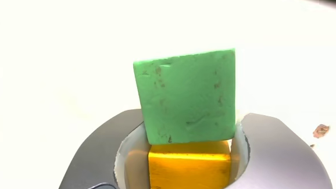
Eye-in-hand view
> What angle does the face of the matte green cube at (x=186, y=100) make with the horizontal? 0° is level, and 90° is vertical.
2 degrees
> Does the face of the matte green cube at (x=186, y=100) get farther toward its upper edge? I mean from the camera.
No
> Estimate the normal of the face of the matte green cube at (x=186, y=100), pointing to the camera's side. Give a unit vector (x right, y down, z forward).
x=-0.09, y=0.30, z=-0.95
